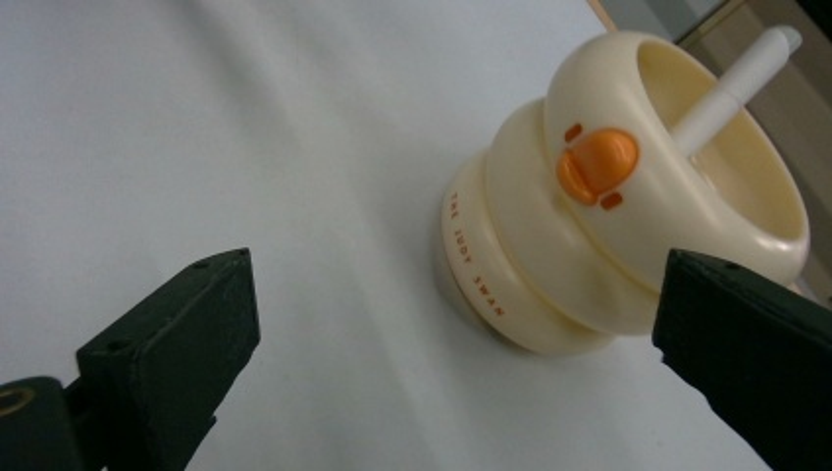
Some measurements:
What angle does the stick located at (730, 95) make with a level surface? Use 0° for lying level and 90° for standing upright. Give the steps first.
Ends: upper (793, 27); lower (678, 151)
Axis, lower to upper (right, down, forward): x=0.69, y=-0.72, z=0.06
Up: x=0.48, y=-0.44, z=-0.76
Result: 37°

